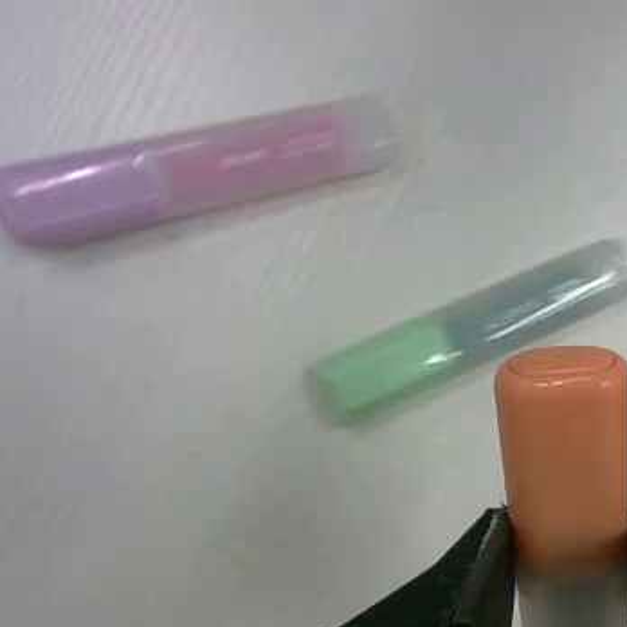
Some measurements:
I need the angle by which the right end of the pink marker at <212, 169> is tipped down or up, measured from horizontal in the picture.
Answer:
13° up.
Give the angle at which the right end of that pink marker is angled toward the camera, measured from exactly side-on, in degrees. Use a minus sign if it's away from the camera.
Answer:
-4
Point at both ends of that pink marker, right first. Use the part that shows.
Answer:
<390, 127> and <2, 217>
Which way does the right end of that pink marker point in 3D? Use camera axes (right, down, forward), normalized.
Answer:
[0.94, -0.33, 0.11]
